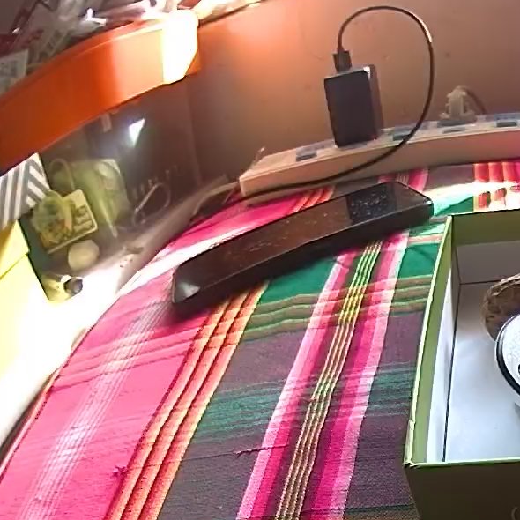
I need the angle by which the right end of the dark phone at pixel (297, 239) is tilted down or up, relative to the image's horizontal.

22 deg up

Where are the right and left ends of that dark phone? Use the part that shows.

(429, 194) and (170, 298)

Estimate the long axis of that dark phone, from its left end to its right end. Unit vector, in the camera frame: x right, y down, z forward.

(0.93, -0.36, 0.02)

